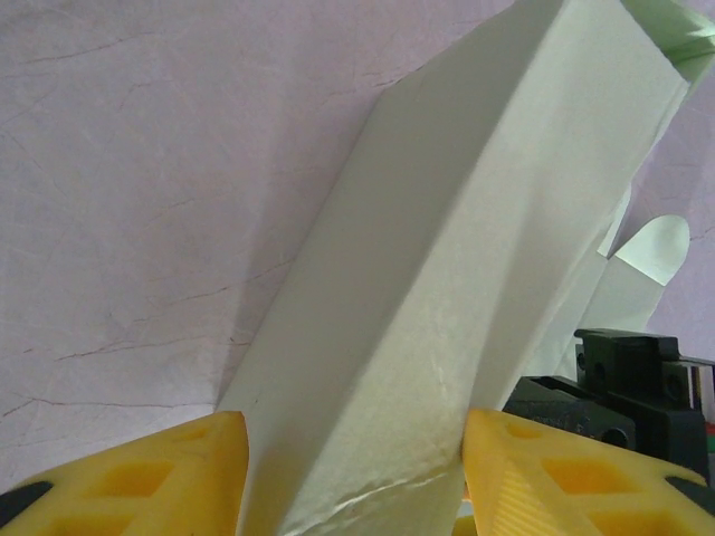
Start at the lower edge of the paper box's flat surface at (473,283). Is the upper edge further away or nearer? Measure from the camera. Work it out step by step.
Normal (right, down, forward): [0.32, 0.12, -0.94]
Result: nearer

